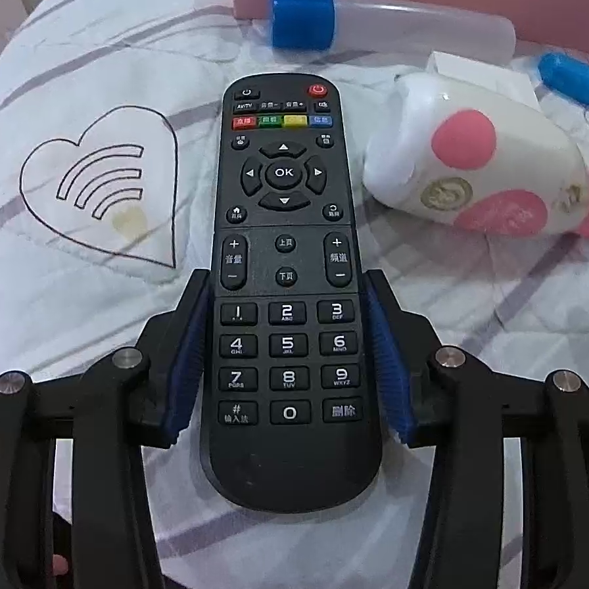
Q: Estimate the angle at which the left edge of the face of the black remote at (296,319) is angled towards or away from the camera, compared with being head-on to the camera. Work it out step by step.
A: Normal (right, down, forward): [0.01, -0.27, -0.96]
Result: Towards by 1 deg
